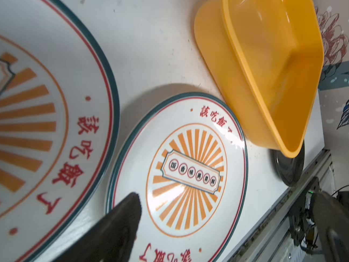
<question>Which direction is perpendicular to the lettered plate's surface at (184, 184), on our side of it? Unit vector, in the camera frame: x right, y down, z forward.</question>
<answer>[0.53, 0.02, -0.85]</answer>
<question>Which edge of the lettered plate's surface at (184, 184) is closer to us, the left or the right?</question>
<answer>Left</answer>
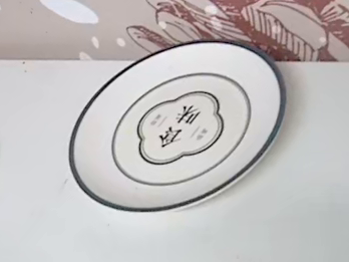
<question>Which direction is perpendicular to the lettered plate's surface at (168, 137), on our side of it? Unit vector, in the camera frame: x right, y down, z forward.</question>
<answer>[-0.34, -0.65, -0.68]</answer>
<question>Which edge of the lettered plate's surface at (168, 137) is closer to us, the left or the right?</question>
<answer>Right</answer>
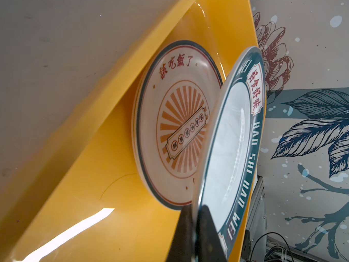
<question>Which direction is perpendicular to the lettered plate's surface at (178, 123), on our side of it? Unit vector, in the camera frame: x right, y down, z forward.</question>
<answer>[0.76, 0.08, -0.65]</answer>
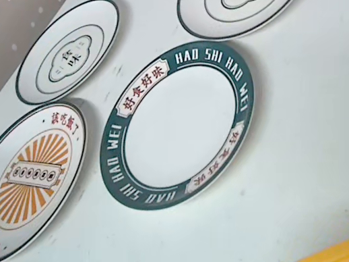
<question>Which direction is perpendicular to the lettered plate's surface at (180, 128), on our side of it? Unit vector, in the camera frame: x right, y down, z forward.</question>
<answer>[-0.51, -0.50, -0.70]</answer>
